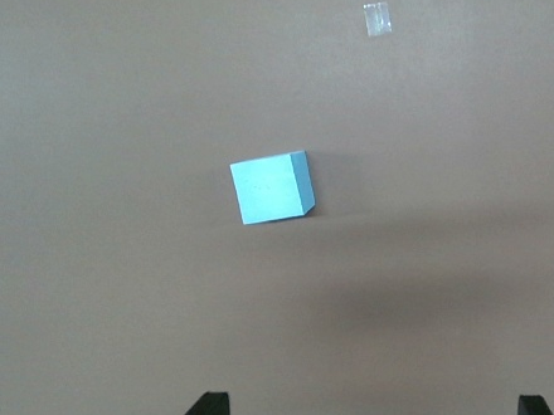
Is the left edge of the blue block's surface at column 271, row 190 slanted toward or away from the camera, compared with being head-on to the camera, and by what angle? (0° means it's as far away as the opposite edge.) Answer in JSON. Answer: {"direction": "away", "degrees": 16}
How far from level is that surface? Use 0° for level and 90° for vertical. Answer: 2°.
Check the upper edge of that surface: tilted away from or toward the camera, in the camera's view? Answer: Toward.
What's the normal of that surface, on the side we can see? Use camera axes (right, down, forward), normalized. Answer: (-0.26, 0.23, -0.94)
